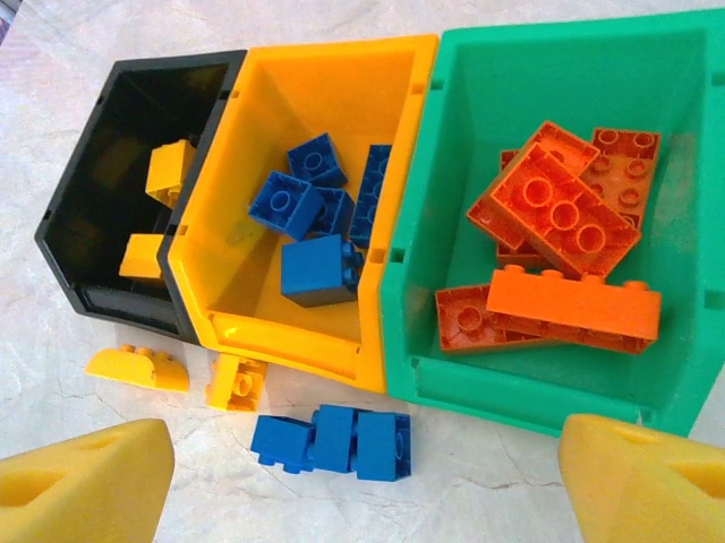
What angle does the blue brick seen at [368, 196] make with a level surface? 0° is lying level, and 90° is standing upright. 1 degree
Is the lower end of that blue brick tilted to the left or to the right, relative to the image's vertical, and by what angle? To the left by 13 degrees
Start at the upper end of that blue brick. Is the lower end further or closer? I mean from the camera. Closer
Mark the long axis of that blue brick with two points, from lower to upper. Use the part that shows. [356, 247] and [381, 143]
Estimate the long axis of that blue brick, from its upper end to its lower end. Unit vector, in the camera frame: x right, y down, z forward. [-0.21, 0.95, -0.24]
